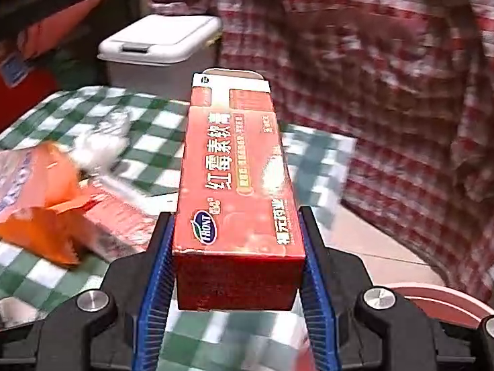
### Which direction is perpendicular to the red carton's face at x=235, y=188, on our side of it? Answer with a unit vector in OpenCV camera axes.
(0.09, -0.75, -0.65)

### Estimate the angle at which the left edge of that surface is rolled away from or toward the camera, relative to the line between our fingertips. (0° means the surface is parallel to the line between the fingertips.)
toward by 4°

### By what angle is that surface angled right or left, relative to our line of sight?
right by 7°

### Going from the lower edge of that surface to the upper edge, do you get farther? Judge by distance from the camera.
yes

